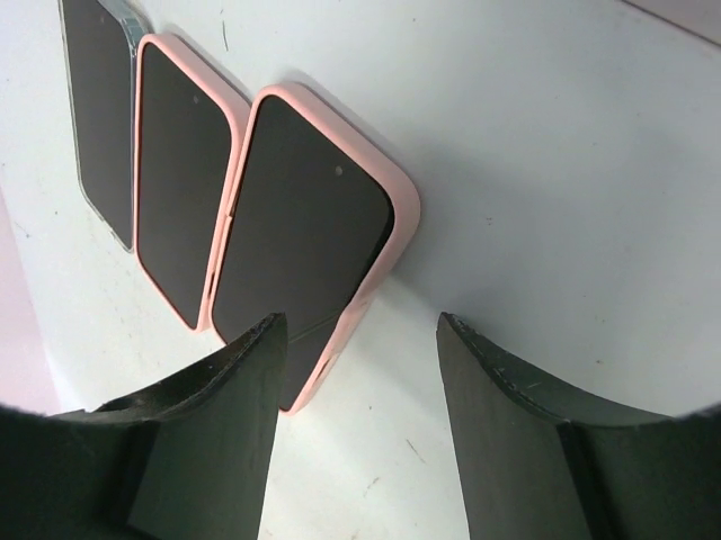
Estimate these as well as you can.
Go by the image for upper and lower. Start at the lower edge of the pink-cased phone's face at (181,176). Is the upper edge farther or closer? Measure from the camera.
Closer.
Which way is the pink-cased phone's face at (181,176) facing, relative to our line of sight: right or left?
Left.
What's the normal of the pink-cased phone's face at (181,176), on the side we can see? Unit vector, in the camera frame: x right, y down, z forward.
[-0.65, 0.33, -0.69]
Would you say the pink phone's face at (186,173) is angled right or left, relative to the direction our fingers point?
Left.
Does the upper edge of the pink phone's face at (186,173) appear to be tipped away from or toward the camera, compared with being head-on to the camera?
Toward the camera.
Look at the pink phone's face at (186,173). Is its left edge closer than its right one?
No.
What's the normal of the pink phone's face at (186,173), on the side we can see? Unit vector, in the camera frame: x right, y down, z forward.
[-0.64, 0.33, -0.69]
